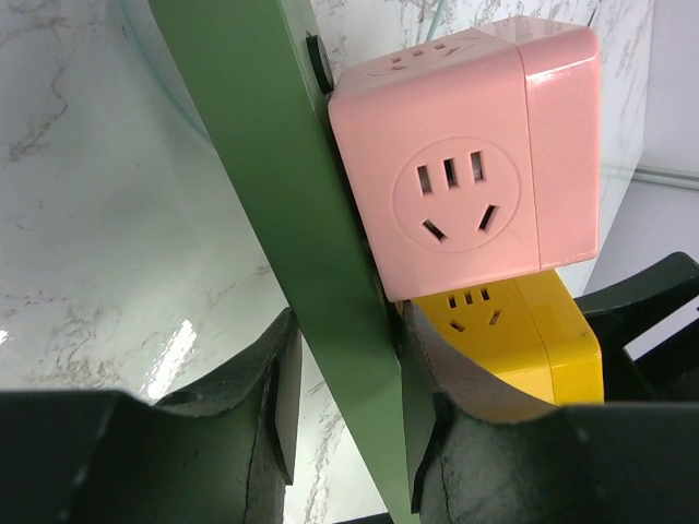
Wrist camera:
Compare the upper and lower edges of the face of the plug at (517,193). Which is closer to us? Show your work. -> Normal (right, down, forward): x=-0.05, y=0.53, z=-0.84
Result: upper
